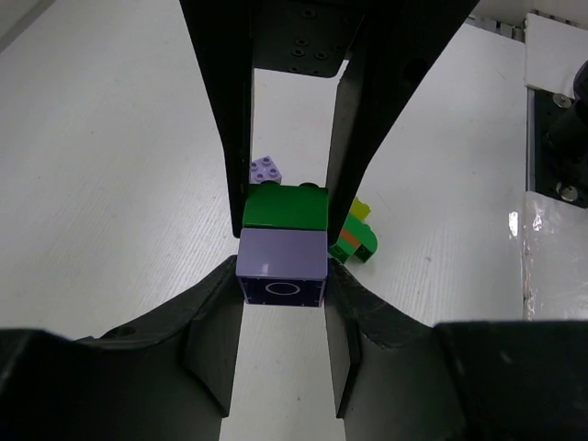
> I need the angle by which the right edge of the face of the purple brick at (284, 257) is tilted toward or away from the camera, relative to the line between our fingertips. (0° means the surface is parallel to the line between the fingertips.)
0°
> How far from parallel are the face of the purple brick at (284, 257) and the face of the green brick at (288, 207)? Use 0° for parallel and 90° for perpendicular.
2°
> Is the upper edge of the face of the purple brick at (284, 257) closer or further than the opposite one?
further
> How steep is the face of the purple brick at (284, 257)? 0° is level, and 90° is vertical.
9°
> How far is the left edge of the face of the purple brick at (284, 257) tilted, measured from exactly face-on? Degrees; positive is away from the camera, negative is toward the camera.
2
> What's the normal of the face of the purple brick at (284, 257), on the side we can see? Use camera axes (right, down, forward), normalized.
[-0.01, -0.50, -0.87]
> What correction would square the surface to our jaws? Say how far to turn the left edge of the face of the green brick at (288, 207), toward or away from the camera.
turn it away from the camera by 1°
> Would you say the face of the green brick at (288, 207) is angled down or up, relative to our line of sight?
up
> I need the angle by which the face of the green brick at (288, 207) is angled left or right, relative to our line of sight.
0°
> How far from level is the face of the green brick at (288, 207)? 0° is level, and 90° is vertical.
9°
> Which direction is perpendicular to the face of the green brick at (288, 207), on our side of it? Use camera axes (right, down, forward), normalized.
[0.01, -0.53, -0.85]
